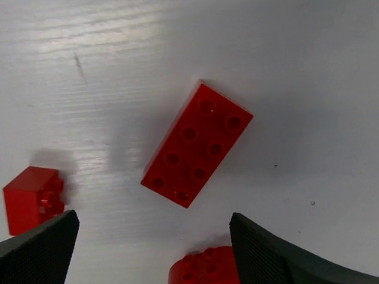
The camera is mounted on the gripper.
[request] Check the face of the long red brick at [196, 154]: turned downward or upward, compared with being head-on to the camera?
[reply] downward
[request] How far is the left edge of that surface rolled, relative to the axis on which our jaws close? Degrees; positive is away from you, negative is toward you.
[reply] 2
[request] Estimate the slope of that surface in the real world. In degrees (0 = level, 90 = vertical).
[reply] 1 degree
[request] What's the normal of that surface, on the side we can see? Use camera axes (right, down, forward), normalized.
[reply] x=0.04, y=0.33, z=-0.94
